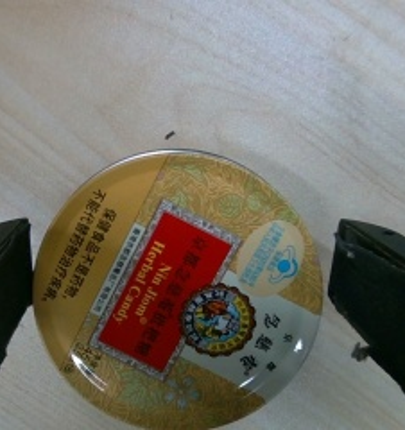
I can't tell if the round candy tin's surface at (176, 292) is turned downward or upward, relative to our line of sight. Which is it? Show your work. Normal (right, down, forward): [0.09, 0.12, -0.99]
Result: downward
